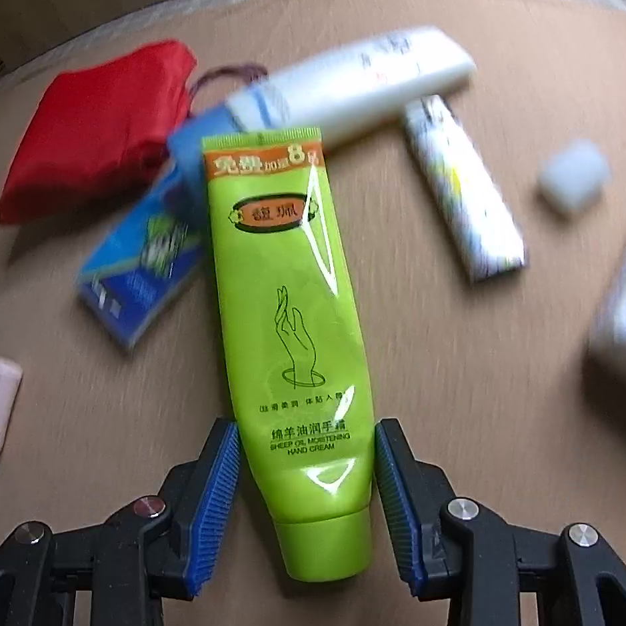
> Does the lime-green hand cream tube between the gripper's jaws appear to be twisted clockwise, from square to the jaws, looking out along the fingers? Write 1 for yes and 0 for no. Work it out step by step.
Ends: upper 259,125; lower 334,581
Axis, lower to upper (right, down, forward): x=-0.17, y=-0.96, z=0.21
Fingers: x=-0.02, y=-0.23, z=0.97
Result: 0
